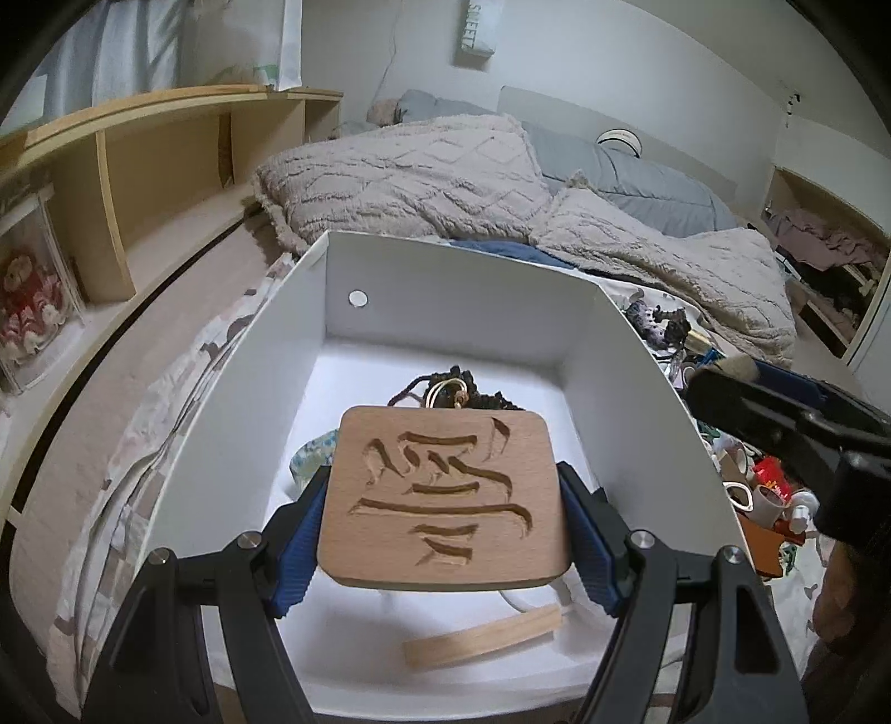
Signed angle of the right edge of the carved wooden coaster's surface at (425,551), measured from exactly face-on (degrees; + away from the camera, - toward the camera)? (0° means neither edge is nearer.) 2
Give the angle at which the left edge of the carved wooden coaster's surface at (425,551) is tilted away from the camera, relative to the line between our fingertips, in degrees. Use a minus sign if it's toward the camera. -3
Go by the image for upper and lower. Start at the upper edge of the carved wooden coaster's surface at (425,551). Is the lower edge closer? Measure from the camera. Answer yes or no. yes
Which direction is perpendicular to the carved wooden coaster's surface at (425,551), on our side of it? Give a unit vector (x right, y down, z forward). [0.07, -0.70, -0.71]
